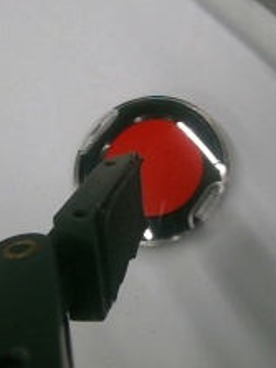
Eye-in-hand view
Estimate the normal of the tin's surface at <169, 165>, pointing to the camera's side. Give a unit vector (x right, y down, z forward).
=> (-0.24, -0.24, -0.94)
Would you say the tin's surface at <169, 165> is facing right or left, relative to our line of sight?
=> Left
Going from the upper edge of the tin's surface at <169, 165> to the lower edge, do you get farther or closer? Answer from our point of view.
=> Closer
